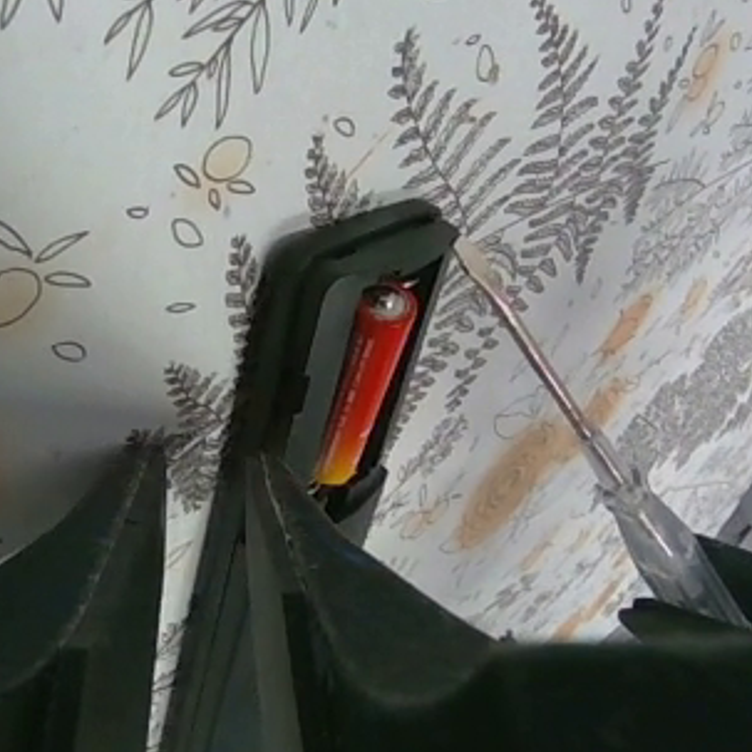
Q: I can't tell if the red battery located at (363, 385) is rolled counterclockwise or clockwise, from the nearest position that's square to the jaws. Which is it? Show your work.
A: Ends: upper (396, 282); lower (331, 488)
Axis, lower to upper (right, down, forward): x=0.25, y=-0.78, z=-0.57
Fingers: x=-0.10, y=-0.78, z=0.61
Result: CW
